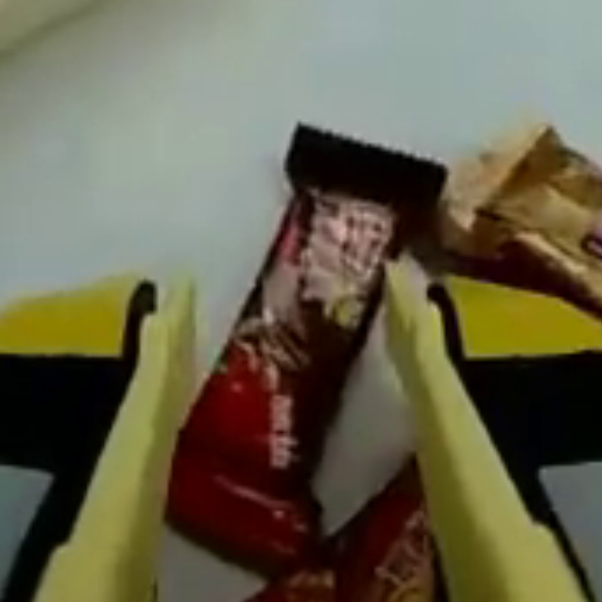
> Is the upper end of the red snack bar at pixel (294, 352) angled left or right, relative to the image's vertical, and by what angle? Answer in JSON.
{"direction": "right", "degrees": 21}
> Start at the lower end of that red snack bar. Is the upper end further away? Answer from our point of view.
yes
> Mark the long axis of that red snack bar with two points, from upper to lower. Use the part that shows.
(371, 143) and (211, 554)
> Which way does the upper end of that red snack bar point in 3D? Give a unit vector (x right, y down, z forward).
(0.33, -0.89, 0.31)
